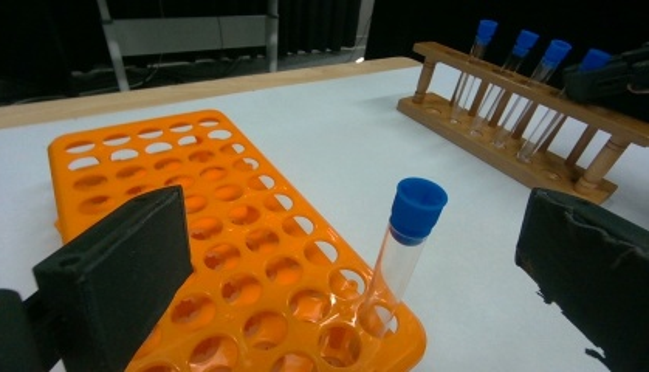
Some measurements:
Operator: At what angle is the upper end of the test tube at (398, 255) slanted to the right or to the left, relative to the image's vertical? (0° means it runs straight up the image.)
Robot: right by 21 deg
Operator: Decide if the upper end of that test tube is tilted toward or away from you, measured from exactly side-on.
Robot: toward
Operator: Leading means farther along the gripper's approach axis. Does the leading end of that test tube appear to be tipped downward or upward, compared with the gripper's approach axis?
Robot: down
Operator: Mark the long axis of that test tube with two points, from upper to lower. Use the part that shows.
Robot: (428, 180) and (368, 333)
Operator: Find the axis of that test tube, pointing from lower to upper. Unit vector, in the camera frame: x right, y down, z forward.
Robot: [0.13, -0.79, -0.60]
